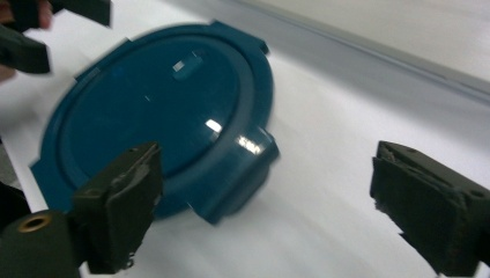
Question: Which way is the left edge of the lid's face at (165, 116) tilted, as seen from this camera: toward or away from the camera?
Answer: away from the camera

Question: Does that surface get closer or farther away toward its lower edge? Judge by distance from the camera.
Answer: closer

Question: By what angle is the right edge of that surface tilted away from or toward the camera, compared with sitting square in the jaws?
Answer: 14 degrees toward the camera

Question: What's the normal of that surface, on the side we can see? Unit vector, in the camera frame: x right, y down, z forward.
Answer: [-0.23, -0.46, -0.86]

